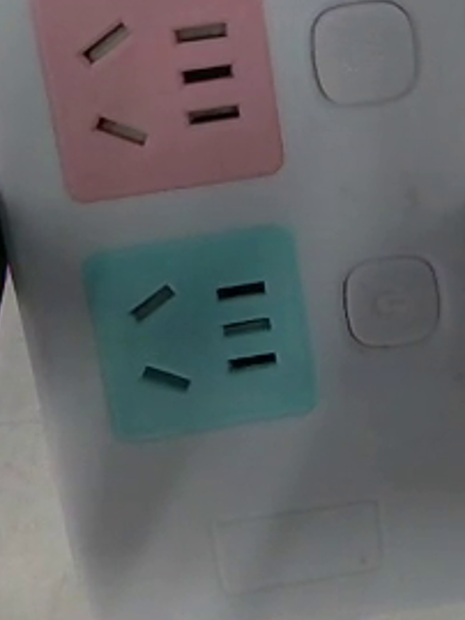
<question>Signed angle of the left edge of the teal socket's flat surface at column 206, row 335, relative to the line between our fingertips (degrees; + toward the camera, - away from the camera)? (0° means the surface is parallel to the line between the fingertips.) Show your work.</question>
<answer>Normal (right, down, forward): (0.02, 0.42, -0.91)
Line between the fingertips: (1.00, 0.01, -0.07)
Result: 5</answer>
